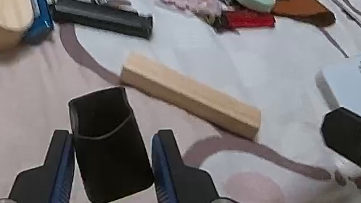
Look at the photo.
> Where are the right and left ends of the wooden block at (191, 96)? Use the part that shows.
(259, 128) and (123, 65)
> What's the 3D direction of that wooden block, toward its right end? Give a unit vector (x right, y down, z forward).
(0.90, 0.42, 0.07)
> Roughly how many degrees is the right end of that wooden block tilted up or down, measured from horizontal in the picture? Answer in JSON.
{"direction": "down", "degrees": 25}
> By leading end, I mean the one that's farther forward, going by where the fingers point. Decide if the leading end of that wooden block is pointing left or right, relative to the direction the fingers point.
Left
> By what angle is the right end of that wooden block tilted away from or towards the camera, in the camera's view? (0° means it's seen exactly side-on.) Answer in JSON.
{"direction": "away", "degrees": 6}
